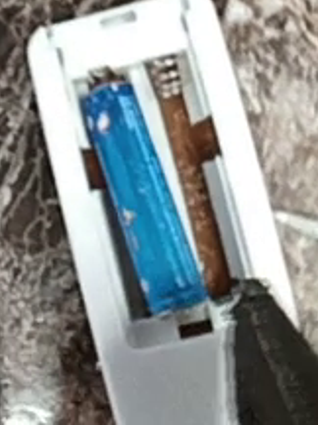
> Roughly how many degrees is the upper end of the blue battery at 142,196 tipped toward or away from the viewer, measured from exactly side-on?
away by 4°
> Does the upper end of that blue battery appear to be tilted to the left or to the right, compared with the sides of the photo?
left
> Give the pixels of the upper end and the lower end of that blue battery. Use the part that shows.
103,83 and 182,309
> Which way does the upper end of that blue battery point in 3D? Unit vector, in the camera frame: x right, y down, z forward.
[-0.33, -0.94, 0.03]
